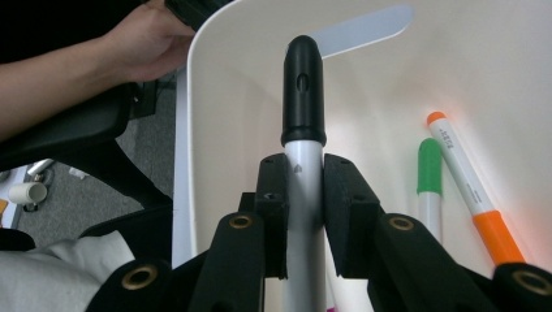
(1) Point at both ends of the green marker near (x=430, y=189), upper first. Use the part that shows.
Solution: (x=427, y=138) and (x=432, y=241)
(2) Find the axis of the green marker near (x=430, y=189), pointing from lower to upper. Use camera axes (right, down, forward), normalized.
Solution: (0.15, -0.92, 0.36)
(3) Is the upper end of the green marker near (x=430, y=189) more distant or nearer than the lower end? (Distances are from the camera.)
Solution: more distant
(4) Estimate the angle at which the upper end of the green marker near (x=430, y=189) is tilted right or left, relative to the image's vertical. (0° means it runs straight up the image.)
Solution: 3 degrees left
